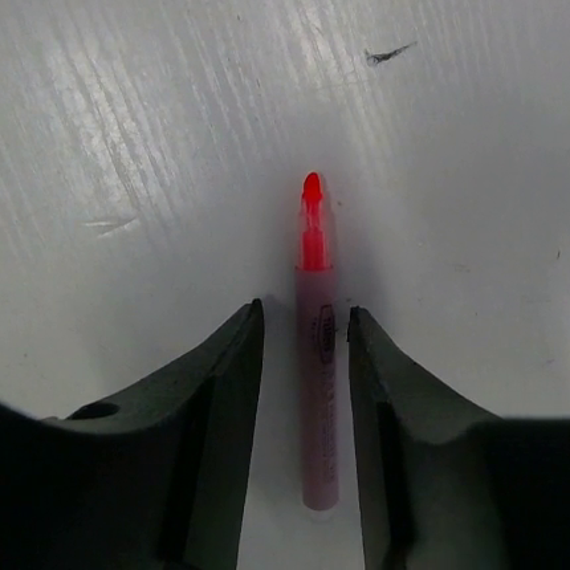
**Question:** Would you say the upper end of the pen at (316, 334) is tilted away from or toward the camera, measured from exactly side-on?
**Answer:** toward

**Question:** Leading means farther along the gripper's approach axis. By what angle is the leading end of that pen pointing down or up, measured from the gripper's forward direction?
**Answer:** up by 51 degrees

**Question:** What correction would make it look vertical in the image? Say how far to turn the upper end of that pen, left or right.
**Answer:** turn it right by 1 degree

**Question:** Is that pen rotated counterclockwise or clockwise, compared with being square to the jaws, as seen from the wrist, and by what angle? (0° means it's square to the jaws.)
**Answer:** counterclockwise by 1 degree

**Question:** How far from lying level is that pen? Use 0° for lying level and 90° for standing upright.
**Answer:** 0 degrees

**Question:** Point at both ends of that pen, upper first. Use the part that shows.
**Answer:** (314, 172) and (319, 511)

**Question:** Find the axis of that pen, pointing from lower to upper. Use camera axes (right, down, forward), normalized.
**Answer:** x=-0.03, y=-0.97, z=-0.26

